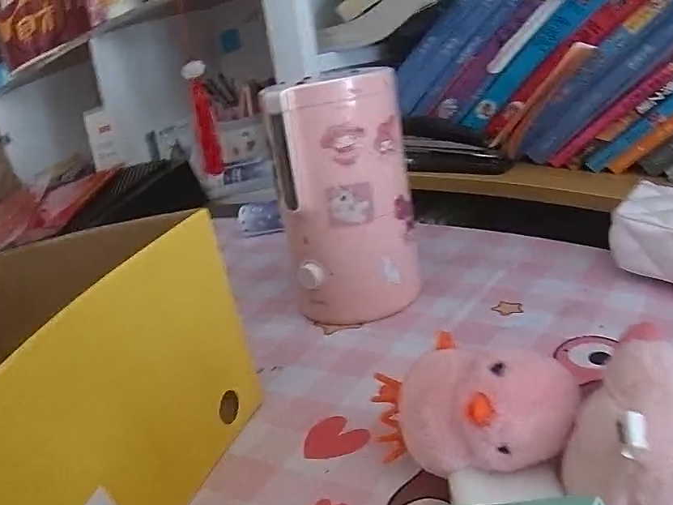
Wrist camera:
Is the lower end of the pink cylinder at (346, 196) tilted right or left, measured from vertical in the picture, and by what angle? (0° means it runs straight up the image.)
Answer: 8 degrees right.
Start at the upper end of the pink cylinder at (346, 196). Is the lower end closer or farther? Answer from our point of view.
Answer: Farther.
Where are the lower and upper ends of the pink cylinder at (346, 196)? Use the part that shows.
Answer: (364, 322) and (330, 73)
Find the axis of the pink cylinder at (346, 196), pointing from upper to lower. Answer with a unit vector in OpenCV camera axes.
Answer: [0.16, 0.93, 0.34]
